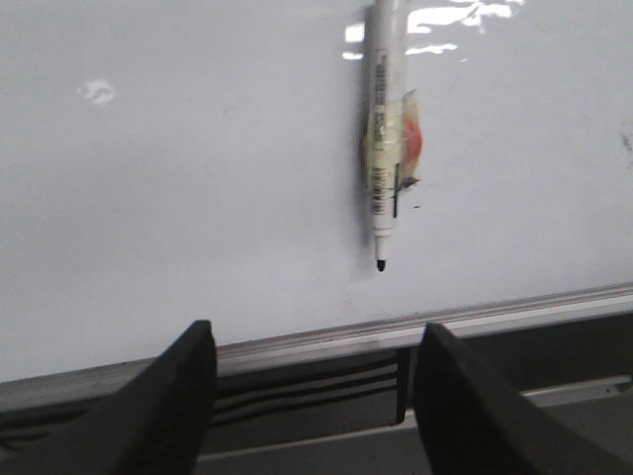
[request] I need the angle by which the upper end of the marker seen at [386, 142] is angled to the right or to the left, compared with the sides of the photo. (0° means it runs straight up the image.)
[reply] right by 3 deg
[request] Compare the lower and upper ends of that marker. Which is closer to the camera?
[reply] upper
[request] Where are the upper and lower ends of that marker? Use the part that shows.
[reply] [392, 0] and [380, 271]
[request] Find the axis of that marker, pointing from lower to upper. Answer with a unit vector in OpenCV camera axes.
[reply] [0.00, -0.94, -0.35]
